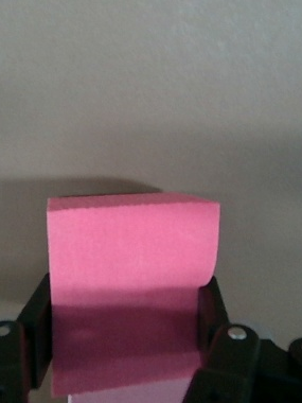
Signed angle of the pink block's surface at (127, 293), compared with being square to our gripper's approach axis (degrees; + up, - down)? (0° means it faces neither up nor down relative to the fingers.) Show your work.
Normal (right, down, forward): [0.22, 0.28, -0.93]
Fingers: [0.01, -0.20, 0.98]
Result: -5
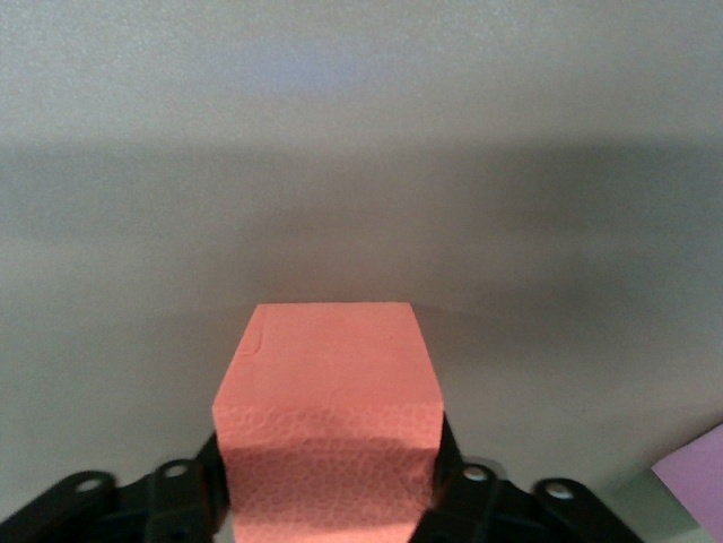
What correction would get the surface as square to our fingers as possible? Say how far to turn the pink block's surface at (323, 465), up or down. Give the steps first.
Normal (right, down, forward): [0.05, 0.33, -0.94]
Fingers: [0.01, -0.08, 1.00]
Result: Turn it 15 degrees up.
